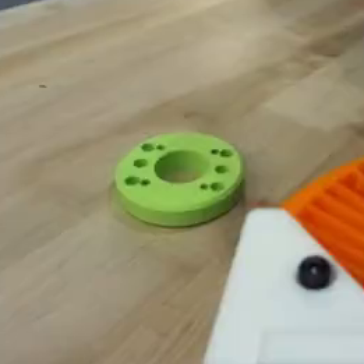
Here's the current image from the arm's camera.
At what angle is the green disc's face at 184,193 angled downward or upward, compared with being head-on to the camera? 46° up
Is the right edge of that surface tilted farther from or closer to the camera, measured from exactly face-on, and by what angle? 7° closer
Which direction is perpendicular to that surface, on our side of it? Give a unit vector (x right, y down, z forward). [-0.09, -0.73, -0.67]
